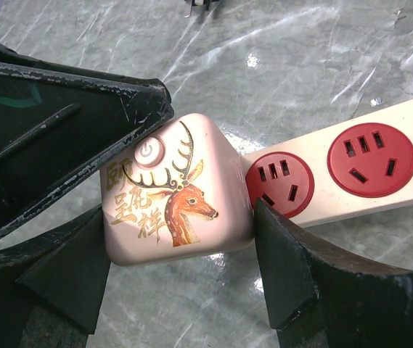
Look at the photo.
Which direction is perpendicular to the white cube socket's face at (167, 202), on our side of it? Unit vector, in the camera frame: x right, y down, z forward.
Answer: x=-0.26, y=-0.14, z=-0.96
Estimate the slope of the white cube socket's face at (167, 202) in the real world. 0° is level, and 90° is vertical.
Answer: 10 deg
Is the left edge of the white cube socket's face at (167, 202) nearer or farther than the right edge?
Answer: farther
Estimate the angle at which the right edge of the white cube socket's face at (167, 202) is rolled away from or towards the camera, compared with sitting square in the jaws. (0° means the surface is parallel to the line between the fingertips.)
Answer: towards by 16 deg
